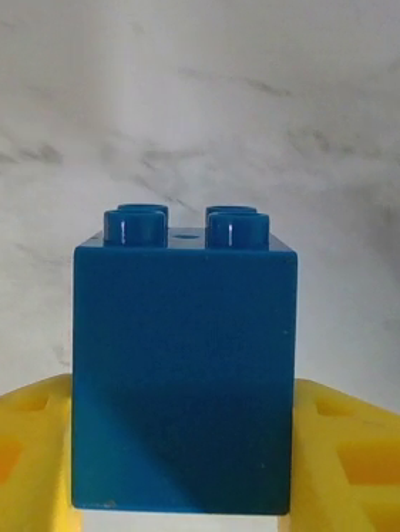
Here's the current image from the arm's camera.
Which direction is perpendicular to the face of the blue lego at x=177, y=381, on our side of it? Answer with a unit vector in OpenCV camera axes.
(0.05, 0.13, -0.99)

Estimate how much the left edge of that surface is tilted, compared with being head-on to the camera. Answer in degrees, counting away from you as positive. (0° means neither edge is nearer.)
-1

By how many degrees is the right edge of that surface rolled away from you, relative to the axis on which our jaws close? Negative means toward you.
1

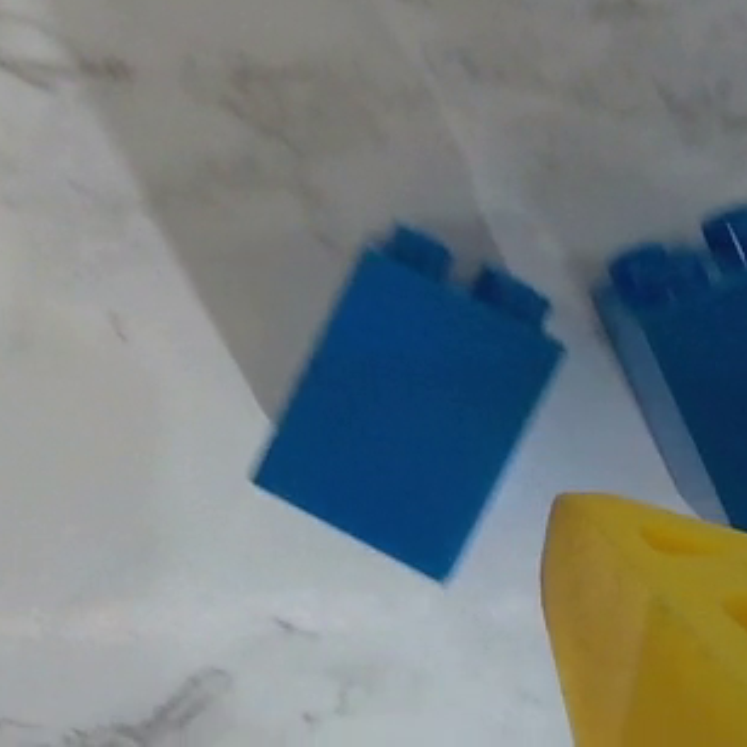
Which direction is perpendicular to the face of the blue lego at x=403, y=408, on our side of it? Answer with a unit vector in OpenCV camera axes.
(-0.03, 0.19, -0.98)

